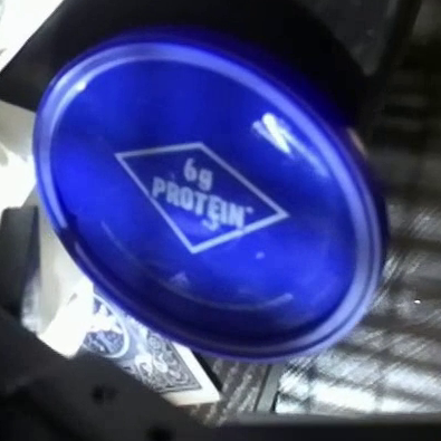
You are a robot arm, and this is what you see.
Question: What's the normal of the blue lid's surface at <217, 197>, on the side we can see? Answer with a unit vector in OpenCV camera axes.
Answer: (-0.38, 0.56, -0.74)

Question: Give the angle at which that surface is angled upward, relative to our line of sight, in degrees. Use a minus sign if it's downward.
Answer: -36

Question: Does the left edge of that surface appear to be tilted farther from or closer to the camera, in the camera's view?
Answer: farther

